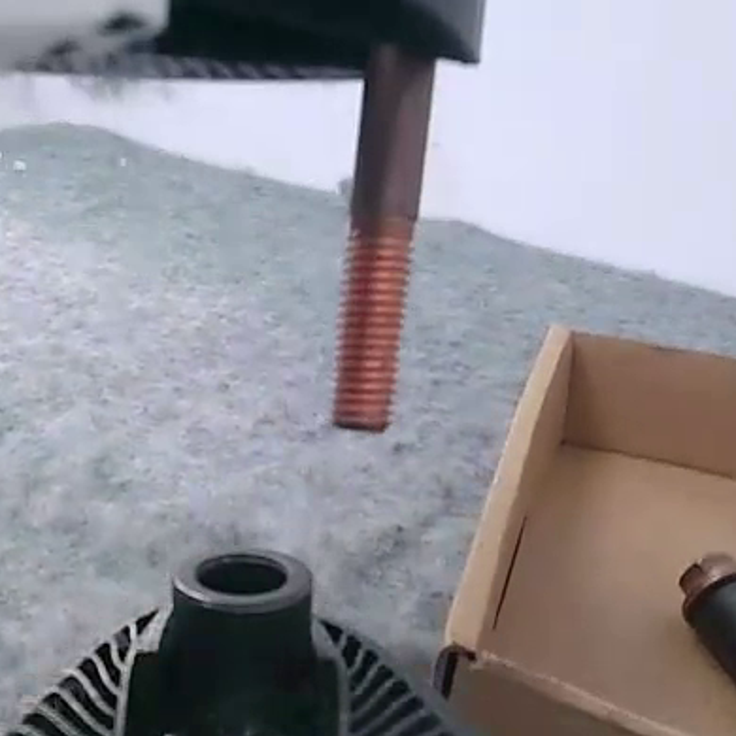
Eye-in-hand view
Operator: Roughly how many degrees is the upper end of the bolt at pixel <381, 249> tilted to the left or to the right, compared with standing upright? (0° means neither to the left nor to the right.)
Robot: 2° right.
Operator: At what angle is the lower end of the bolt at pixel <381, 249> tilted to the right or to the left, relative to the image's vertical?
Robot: 7° left.
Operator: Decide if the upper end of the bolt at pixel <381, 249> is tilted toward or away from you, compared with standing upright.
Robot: Away.
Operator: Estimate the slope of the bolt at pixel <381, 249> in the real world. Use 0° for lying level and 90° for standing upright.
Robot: 74°.
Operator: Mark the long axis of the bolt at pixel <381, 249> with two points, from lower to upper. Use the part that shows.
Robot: <358, 429> and <406, 47>
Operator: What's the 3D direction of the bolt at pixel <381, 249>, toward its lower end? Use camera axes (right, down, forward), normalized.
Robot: [-0.12, 0.98, 0.16]
